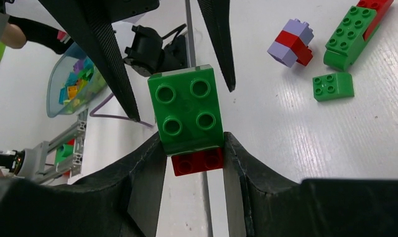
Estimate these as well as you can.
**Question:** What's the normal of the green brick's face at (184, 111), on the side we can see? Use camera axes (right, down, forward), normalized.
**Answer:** x=0.07, y=0.36, z=-0.93

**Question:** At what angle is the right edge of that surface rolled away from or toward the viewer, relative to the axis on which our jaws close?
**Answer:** 6 deg away.

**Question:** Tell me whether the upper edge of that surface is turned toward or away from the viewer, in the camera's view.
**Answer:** Toward.

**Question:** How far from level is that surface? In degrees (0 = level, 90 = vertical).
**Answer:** 59 deg.

